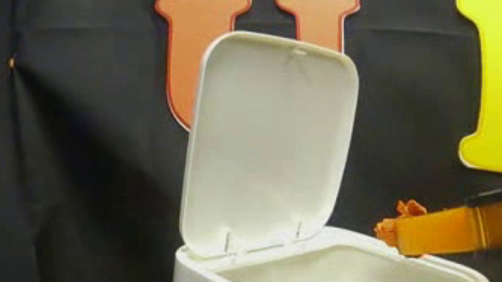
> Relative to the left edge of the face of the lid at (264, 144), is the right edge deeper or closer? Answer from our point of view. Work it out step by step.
Normal (right, down, forward): (0.70, 0.19, -0.69)
Result: deeper
